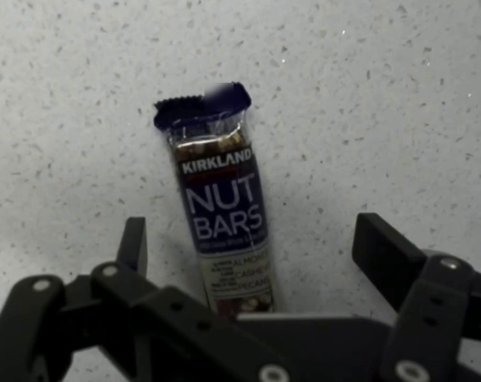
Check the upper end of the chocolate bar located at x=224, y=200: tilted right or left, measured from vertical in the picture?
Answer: Left
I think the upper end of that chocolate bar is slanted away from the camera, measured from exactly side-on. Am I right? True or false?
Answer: False
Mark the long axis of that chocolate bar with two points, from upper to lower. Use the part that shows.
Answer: x=199, y=89 and x=249, y=314
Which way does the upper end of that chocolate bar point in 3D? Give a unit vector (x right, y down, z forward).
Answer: [-0.20, -0.95, -0.24]
